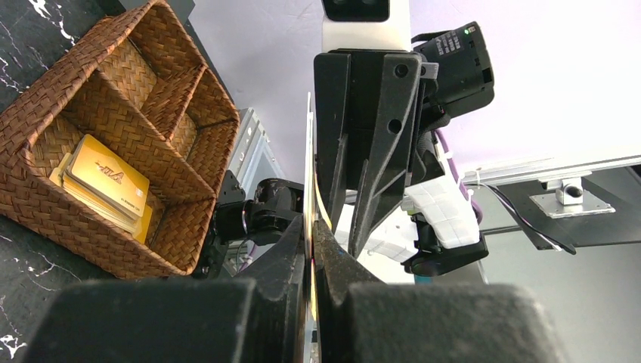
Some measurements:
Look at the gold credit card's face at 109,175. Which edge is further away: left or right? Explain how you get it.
Normal (right, down, forward): x=0.92, y=-0.34, z=-0.21
Result: the right edge
